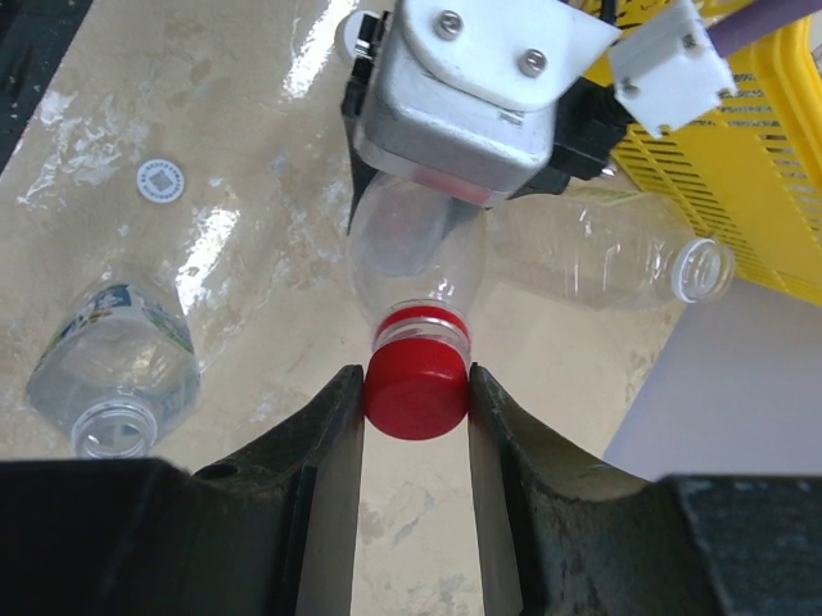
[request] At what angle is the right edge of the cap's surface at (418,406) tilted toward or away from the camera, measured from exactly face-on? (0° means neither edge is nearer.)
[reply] Away by 5 degrees.
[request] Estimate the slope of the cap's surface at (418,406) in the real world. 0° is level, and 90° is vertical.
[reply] 31 degrees.
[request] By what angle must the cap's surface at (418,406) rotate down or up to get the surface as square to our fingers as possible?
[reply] Turn it down by 12 degrees.
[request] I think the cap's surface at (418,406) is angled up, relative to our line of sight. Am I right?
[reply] No.
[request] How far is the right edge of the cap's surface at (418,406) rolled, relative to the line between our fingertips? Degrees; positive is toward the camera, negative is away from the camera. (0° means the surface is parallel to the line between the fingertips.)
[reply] -4
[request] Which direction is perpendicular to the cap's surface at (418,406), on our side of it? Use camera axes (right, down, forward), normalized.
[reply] [0.04, 0.60, -0.80]
